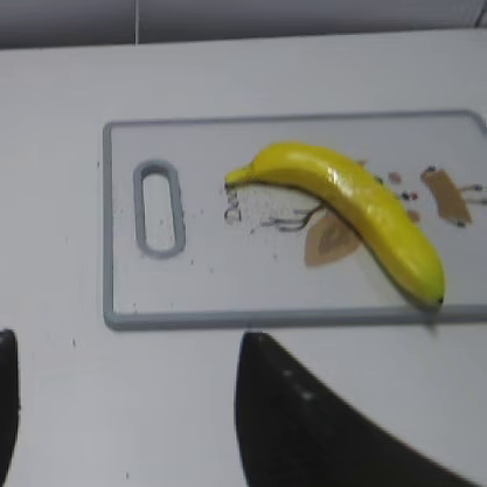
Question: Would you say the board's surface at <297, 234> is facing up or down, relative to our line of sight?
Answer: Up.

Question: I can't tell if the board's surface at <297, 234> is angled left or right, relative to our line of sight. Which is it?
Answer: Right.

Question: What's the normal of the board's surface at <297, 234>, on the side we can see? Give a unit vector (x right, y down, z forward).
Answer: (0.14, -0.62, -0.77)

